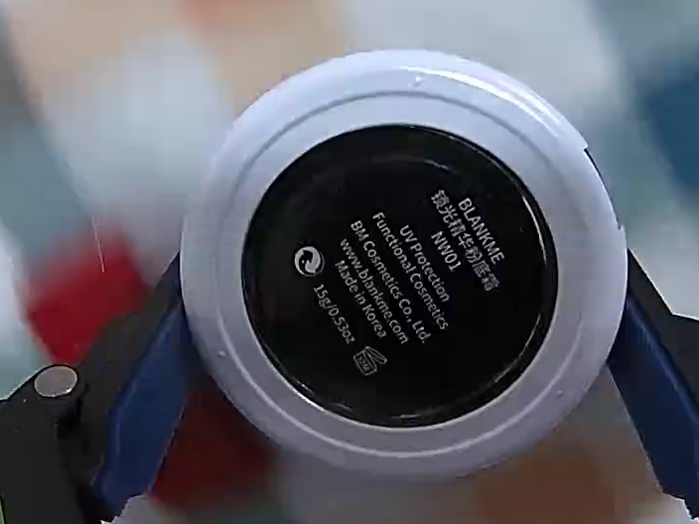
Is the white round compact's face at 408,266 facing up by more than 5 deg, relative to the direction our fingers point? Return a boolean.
True

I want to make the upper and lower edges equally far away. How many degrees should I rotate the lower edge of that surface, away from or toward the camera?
Turn it 13 deg toward the camera.

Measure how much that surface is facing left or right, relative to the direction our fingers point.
4 deg left.

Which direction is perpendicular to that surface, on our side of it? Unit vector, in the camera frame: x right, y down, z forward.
x=-0.14, y=0.21, z=-0.97

